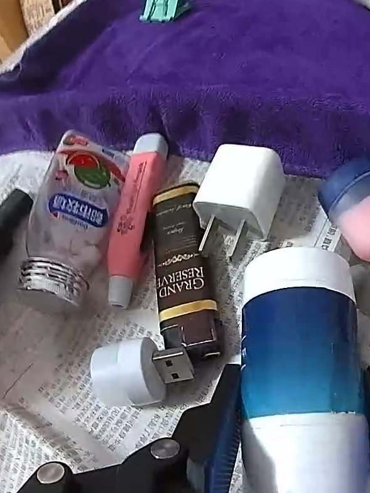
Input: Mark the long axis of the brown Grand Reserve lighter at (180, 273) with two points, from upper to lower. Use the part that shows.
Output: (170, 185) and (195, 360)
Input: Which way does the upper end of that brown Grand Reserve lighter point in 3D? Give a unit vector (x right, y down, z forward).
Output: [-0.12, -0.82, 0.56]
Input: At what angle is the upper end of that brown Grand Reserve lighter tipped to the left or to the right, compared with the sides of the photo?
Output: 8° to the left
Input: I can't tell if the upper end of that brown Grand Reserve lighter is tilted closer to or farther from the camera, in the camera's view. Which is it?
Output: farther from the camera
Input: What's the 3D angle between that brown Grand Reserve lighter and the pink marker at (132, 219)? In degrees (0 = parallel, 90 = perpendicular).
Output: 16°
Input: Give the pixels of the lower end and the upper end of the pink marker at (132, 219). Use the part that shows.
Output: (117, 306) and (153, 132)
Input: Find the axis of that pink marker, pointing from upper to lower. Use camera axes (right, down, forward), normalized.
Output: [-0.11, 0.89, -0.43]
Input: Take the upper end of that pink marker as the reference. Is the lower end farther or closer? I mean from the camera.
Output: closer
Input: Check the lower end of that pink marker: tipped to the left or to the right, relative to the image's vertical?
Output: to the left
